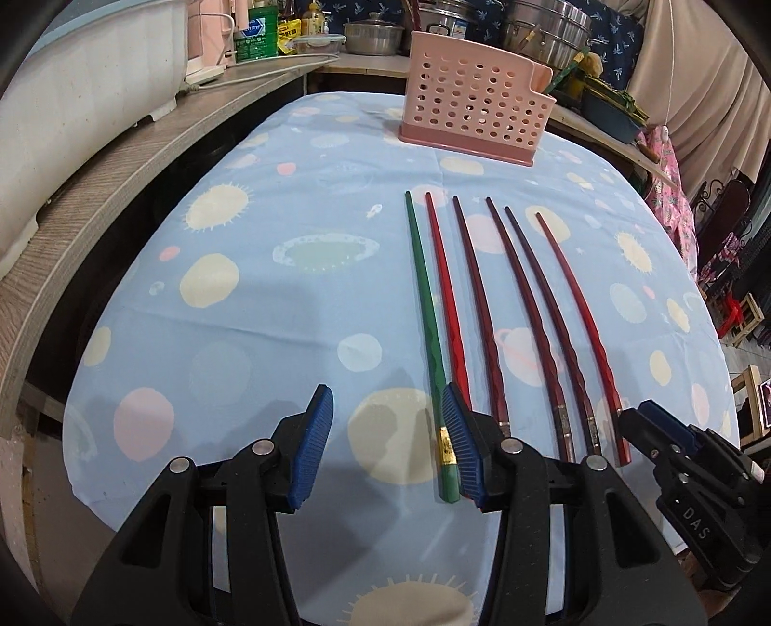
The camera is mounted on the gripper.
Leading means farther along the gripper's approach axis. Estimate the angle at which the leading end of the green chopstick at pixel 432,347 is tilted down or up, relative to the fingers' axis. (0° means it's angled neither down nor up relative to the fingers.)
Up by 41 degrees.

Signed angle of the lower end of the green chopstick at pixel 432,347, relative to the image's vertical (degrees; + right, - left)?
7

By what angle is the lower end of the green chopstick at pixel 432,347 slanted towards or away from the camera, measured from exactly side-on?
Towards by 35 degrees.

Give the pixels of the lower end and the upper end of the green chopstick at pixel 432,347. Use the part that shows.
448,503 and 407,191

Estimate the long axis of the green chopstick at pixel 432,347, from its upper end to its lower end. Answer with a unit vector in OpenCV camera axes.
(0.04, 0.84, -0.55)

